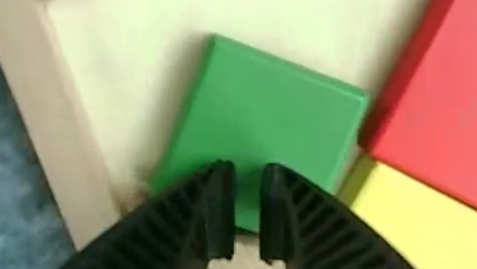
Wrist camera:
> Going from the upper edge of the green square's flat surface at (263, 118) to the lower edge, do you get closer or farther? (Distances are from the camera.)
farther
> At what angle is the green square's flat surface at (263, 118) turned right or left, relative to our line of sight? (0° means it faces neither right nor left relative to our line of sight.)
right by 9 degrees
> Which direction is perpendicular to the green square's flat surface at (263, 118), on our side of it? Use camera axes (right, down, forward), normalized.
[0.11, 0.28, -0.95]
